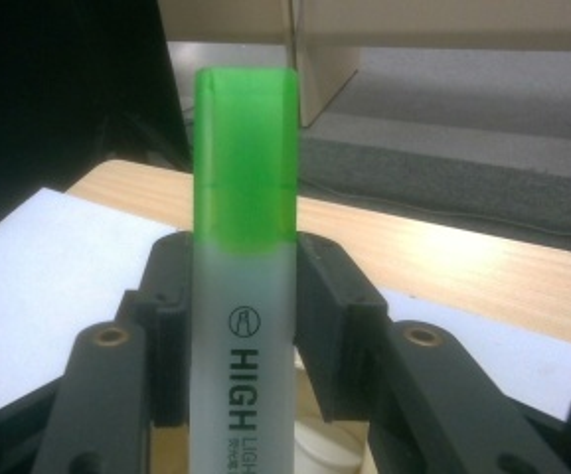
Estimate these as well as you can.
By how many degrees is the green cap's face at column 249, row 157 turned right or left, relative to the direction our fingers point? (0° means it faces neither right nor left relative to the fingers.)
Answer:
Left by 3°
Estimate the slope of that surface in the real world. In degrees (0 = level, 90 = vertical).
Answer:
47°
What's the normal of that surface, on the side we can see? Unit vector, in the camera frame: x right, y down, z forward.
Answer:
(0.15, 0.03, -0.99)
